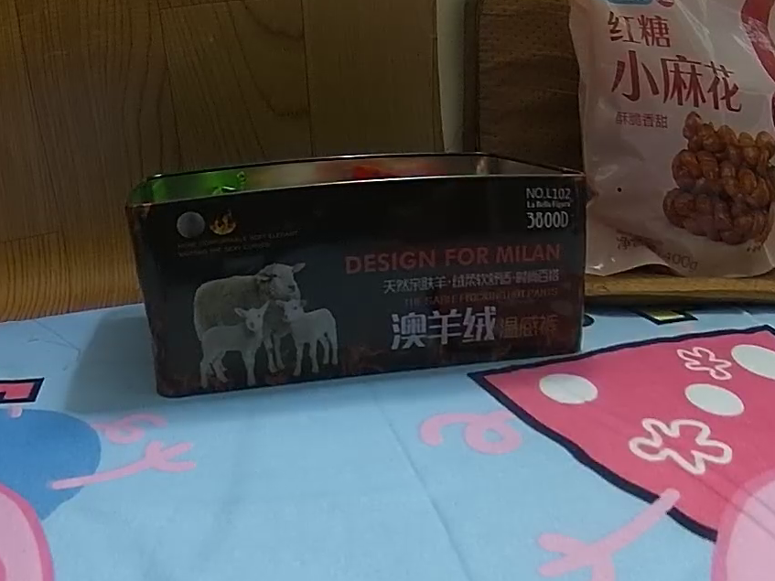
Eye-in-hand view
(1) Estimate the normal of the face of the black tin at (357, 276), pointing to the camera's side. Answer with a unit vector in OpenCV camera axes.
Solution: (0.27, 0.25, -0.93)
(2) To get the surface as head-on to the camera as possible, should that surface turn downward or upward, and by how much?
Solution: Turn it 14 degrees upward
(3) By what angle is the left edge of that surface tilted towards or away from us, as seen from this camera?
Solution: 14 degrees towards us
